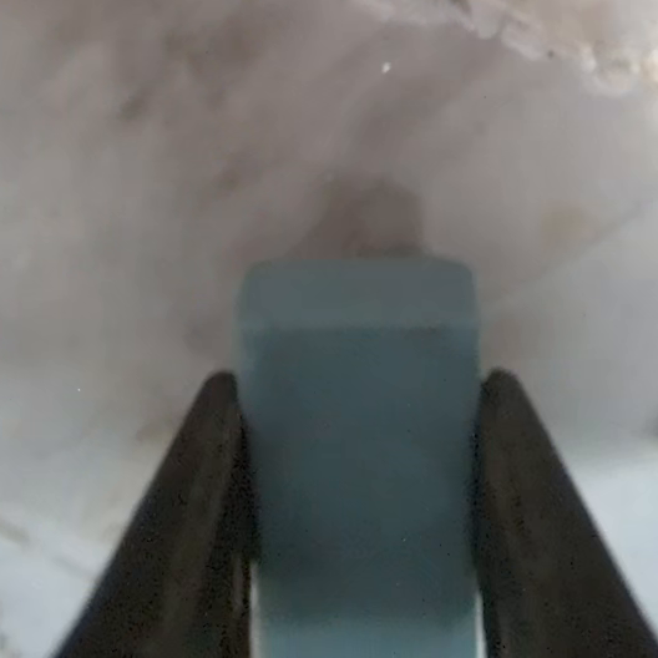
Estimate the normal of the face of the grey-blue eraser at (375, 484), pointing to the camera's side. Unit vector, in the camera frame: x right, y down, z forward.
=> [-0.08, 0.51, -0.85]
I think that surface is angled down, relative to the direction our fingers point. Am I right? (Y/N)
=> N
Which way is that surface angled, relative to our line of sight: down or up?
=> down
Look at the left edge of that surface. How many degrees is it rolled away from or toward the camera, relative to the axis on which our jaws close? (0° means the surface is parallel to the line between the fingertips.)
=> away by 2 degrees
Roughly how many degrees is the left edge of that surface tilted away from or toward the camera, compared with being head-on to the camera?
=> away by 2 degrees
